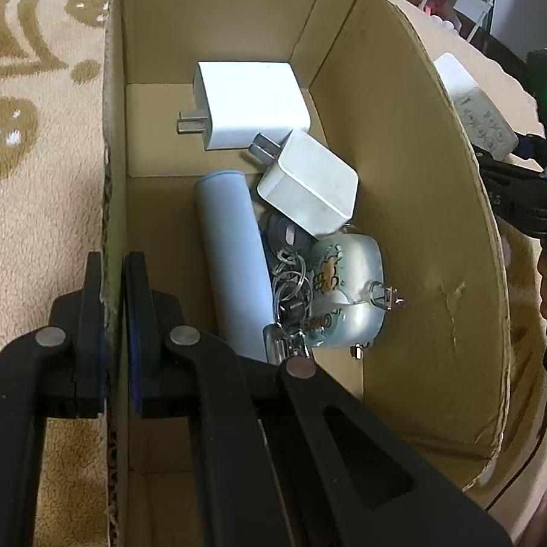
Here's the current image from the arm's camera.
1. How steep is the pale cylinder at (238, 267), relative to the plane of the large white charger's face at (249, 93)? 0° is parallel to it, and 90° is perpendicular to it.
2°
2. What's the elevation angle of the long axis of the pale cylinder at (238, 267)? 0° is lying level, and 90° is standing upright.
1°
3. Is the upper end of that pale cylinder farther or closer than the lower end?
farther
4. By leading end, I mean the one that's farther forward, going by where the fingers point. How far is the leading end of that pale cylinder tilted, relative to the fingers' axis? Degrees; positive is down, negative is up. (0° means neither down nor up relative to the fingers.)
-46
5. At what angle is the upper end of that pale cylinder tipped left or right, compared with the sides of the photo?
left by 9°
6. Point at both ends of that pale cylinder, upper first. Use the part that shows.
(220, 171) and (252, 364)
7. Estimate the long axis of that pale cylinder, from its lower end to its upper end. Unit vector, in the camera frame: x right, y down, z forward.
x=-0.21, y=-0.97, z=0.15
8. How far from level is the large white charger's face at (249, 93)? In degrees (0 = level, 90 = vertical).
4°
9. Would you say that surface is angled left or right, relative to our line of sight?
right
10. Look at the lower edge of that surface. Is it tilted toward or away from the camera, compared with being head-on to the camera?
toward the camera
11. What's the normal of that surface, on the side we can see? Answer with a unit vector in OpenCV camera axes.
x=0.33, y=-0.17, z=-0.93
